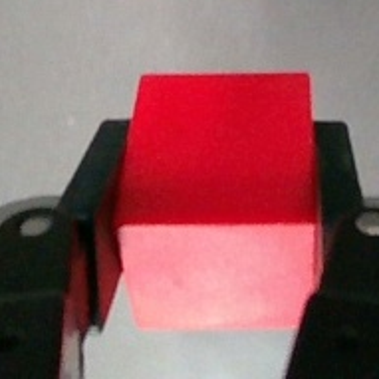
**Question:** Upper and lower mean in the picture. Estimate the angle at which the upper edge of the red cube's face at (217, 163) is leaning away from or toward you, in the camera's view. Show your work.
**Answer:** Normal (right, down, forward): x=-0.08, y=-0.52, z=-0.85
Result: 33° away

